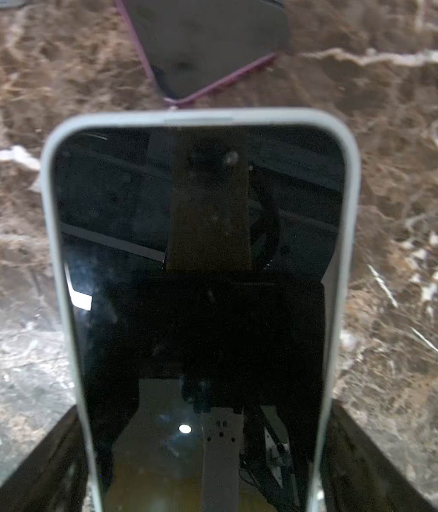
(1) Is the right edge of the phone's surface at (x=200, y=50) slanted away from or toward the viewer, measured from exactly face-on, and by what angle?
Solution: 4 deg away from the viewer
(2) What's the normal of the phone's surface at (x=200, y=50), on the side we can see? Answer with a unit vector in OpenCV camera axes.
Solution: (0.12, 0.20, -0.97)
